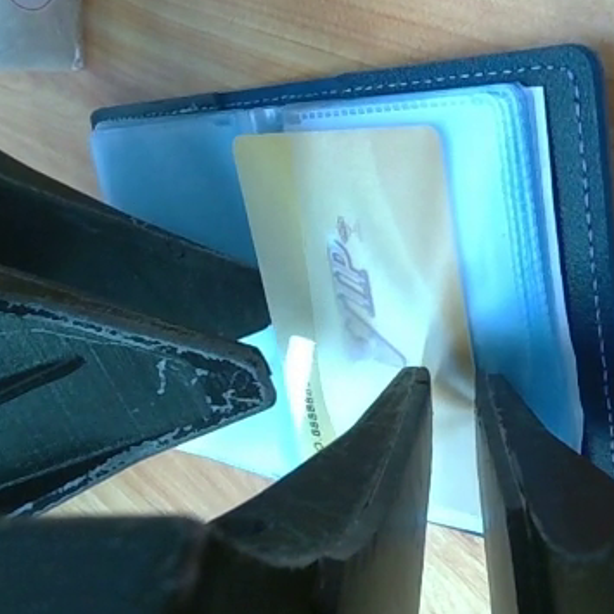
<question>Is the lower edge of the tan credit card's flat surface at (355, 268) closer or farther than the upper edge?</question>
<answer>Farther</answer>
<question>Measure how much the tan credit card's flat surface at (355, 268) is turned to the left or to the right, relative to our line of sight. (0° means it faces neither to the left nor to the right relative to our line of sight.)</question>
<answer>43° left</answer>
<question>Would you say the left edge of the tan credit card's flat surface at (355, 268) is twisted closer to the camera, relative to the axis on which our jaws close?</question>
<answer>No</answer>
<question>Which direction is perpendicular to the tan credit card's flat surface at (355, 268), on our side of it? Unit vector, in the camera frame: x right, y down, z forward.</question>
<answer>(-0.69, 0.32, -0.64)</answer>
